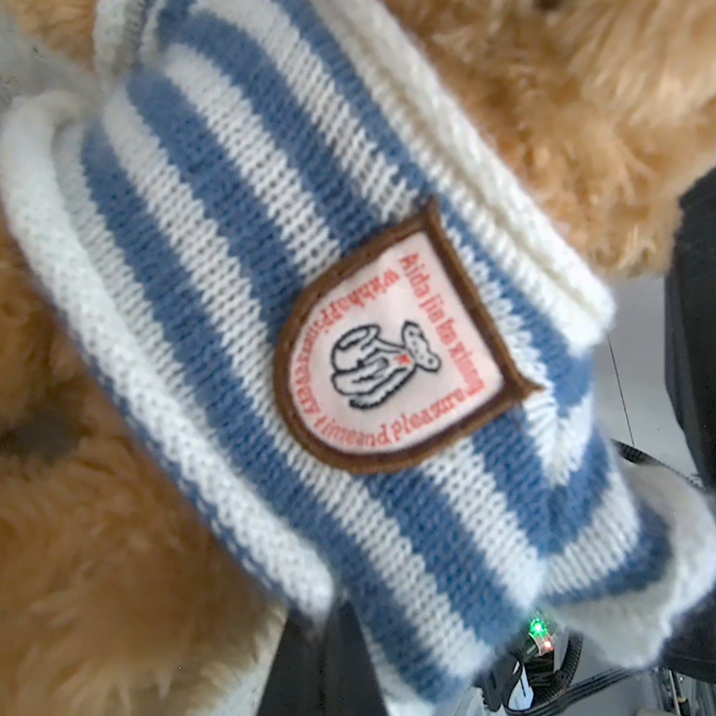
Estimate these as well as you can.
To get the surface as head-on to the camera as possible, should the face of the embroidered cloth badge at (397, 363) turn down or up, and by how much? Turn it up by 9 degrees
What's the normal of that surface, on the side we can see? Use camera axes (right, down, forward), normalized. [-0.02, 0.15, -0.99]
